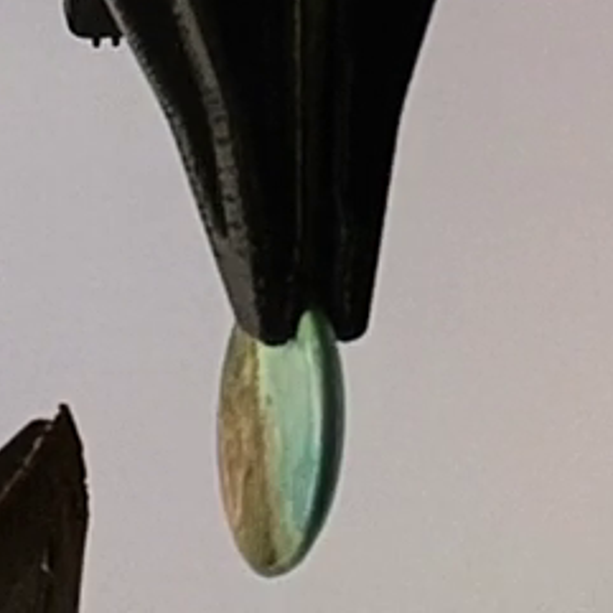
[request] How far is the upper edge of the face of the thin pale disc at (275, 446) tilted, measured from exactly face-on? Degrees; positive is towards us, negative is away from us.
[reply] -2
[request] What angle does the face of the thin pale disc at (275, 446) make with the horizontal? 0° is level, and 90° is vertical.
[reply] 33 degrees
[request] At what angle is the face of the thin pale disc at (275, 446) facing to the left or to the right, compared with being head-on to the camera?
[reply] 67 degrees to the left
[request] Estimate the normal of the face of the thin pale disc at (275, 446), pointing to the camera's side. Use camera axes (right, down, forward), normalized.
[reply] [-0.91, -0.08, -0.41]
